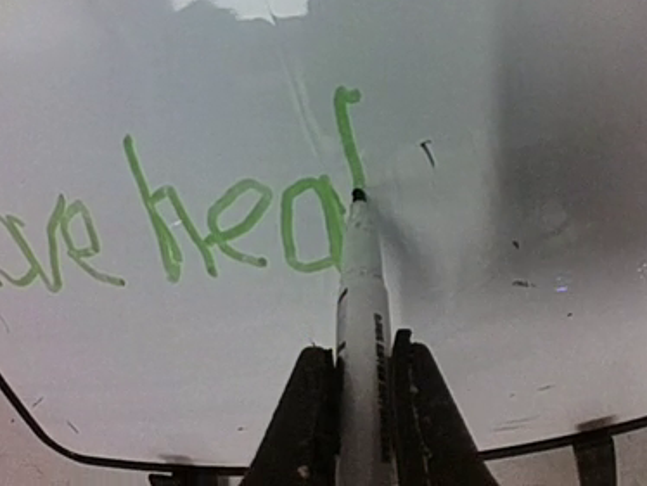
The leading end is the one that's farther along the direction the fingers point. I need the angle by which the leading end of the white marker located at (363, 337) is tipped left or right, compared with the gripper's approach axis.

0°

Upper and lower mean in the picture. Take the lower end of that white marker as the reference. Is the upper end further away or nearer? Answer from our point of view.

further away

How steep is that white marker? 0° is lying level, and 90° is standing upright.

41°

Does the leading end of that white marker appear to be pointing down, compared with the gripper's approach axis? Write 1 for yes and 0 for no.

1

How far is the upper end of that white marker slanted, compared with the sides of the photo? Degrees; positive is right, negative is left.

0

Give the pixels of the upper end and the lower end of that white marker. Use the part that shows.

(363, 189) and (362, 485)

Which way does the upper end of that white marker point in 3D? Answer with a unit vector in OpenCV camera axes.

x=0.06, y=-0.44, z=0.90

